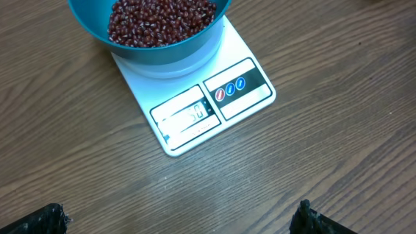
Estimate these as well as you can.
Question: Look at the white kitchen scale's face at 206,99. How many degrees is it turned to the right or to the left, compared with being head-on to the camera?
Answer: right by 7 degrees

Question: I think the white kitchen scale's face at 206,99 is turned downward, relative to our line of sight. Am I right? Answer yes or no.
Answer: no

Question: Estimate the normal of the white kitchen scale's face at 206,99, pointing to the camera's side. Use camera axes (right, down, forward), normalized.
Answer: (0.12, -0.22, -0.97)

